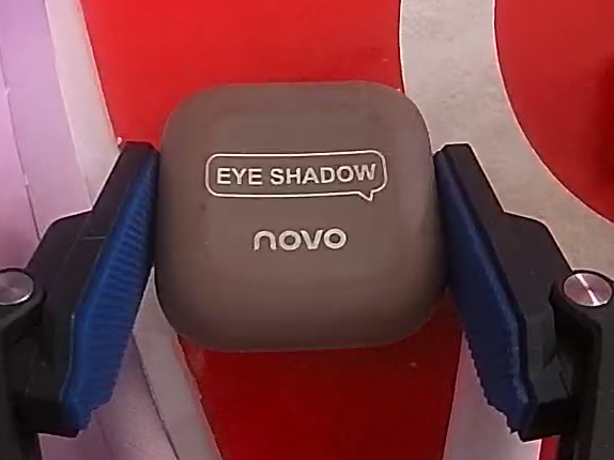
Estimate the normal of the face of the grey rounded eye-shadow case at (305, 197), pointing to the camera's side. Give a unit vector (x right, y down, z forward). (0.07, -0.26, -0.96)
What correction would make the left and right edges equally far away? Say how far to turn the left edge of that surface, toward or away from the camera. turn it 4° away from the camera
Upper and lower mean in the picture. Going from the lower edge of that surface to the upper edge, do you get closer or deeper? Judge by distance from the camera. deeper
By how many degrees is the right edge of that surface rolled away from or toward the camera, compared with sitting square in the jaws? 2° away from the camera
